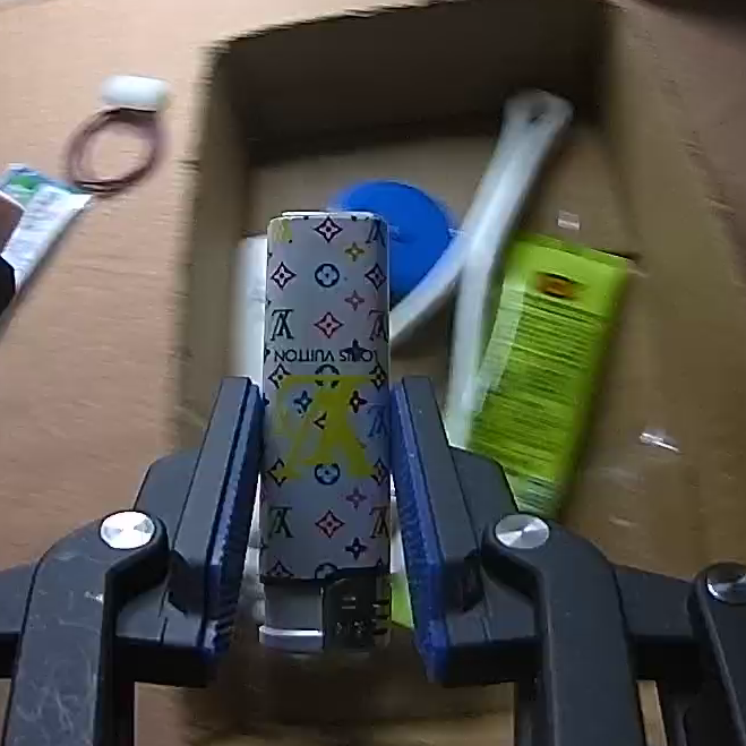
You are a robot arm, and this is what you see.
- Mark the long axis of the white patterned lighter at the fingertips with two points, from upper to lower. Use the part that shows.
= 320,212 and 329,649
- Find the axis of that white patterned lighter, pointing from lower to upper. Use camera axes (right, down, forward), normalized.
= [-0.03, -1.00, 0.07]
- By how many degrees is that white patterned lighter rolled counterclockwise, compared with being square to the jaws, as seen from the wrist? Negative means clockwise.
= 2
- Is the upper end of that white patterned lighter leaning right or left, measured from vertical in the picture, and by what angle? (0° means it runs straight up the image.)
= 1° left.
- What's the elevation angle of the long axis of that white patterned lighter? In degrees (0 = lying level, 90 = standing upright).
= 15°.
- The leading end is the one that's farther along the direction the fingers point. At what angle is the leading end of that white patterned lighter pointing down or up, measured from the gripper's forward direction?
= 58° up.
